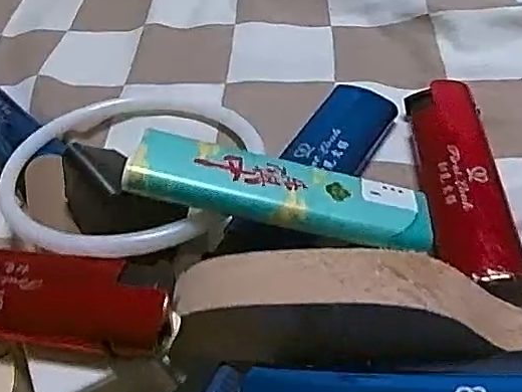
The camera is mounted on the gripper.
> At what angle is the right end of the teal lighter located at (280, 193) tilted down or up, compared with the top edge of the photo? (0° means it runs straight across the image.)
Down by 14°
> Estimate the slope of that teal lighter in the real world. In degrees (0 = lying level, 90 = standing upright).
20°
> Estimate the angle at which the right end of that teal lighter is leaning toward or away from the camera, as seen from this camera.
Away from the camera by 5°
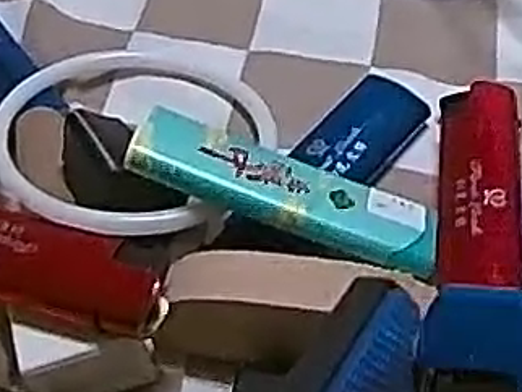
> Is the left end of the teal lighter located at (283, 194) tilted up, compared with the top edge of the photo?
Yes
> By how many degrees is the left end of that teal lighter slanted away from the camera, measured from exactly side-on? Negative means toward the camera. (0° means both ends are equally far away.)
-1
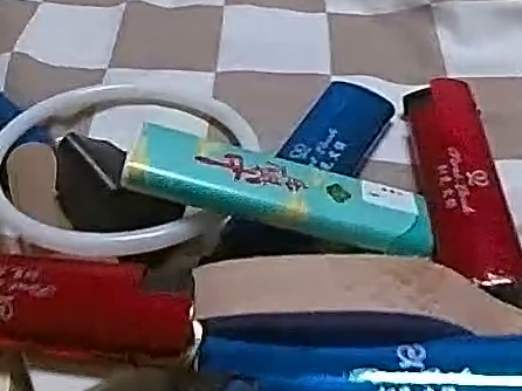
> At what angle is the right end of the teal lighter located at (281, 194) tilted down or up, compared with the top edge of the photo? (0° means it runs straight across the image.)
Down by 15°
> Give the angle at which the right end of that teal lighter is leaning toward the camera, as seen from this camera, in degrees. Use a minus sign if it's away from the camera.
-9
